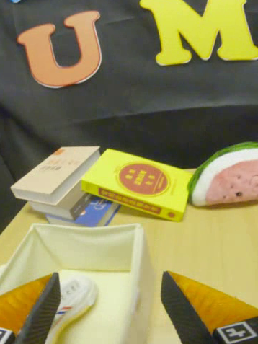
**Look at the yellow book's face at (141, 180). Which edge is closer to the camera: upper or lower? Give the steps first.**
Normal (right, down, forward): [0.07, -0.75, -0.66]
Result: lower

